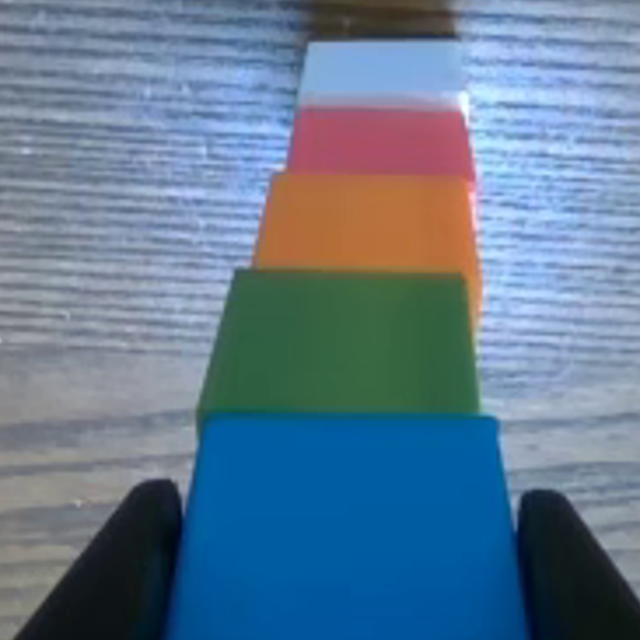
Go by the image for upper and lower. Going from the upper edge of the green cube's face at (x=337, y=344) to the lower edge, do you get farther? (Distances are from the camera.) No
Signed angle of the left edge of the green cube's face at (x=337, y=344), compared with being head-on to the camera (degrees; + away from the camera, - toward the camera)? 2
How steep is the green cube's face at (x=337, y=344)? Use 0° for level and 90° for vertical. 82°
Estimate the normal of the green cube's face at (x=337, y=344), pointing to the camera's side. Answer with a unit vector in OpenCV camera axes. (-0.03, -0.78, -0.63)
